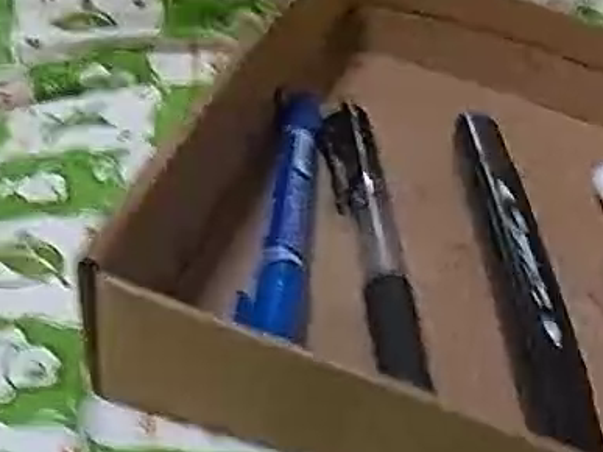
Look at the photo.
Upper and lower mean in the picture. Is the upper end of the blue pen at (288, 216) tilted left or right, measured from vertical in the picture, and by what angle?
7° right
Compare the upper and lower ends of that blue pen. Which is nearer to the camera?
lower
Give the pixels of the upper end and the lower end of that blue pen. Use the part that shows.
(304, 93) and (272, 339)
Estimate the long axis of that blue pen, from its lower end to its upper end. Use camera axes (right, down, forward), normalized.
[0.06, -0.58, 0.81]
